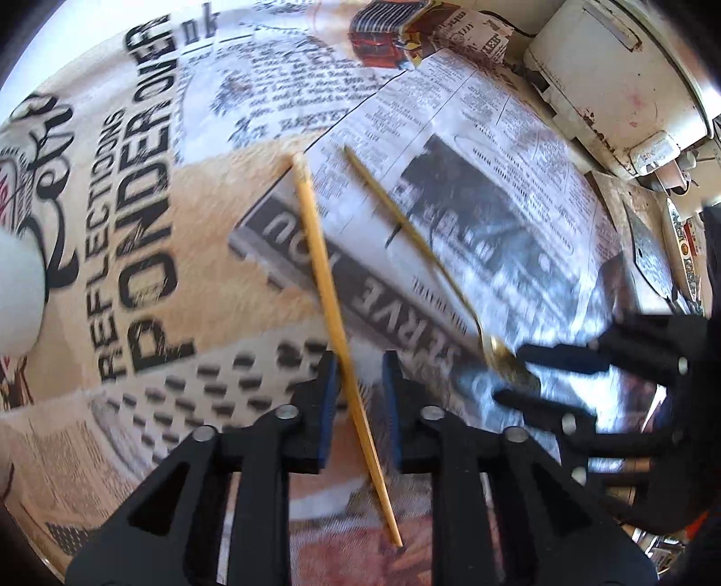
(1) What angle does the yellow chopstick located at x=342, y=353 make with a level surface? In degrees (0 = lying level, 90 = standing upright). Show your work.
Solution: Ends: upper x=298, y=153; lower x=399, y=547
Axis, lower to upper (right, down, forward): x=-0.24, y=-0.96, z=0.12
Up: x=0.21, y=-0.18, z=-0.96
Result: 1 degree.
